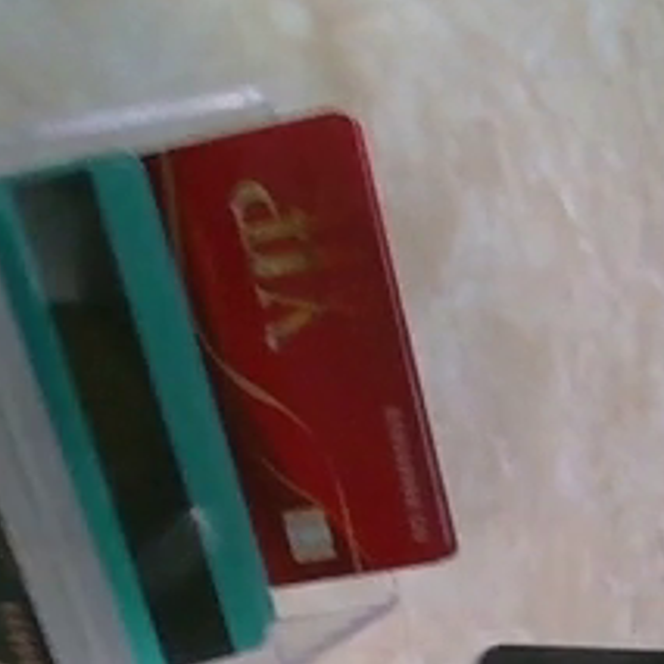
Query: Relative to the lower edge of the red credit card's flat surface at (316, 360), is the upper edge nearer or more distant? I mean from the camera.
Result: nearer
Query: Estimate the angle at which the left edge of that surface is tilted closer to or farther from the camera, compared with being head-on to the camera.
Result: 7° farther from the camera
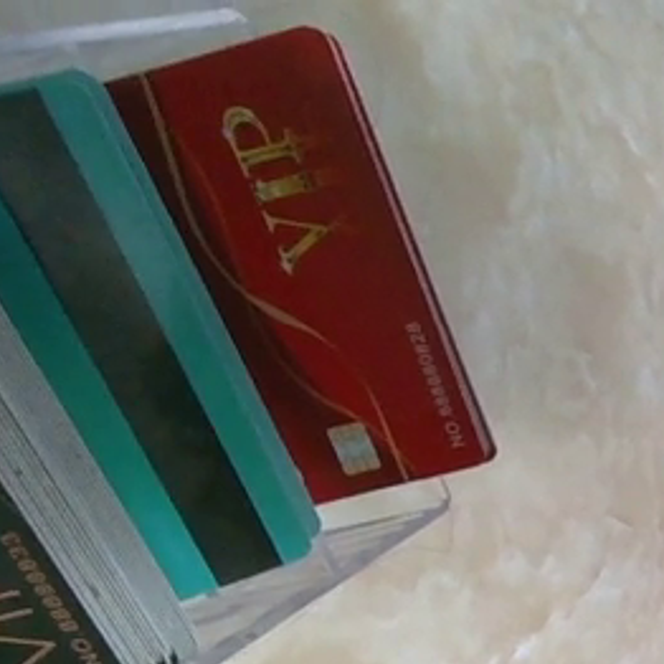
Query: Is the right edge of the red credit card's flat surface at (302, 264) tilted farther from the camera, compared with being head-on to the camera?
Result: no
